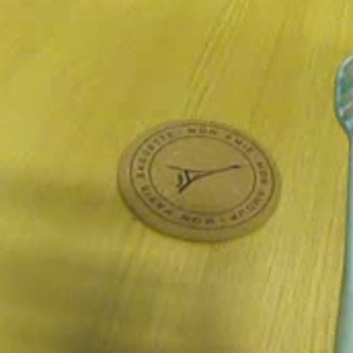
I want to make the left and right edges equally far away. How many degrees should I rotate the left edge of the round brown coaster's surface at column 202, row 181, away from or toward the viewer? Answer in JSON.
{"turn": "away", "degrees": 7}
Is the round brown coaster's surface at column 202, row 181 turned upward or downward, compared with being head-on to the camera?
up
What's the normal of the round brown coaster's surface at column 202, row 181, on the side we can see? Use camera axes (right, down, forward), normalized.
[0.07, -0.63, -0.78]
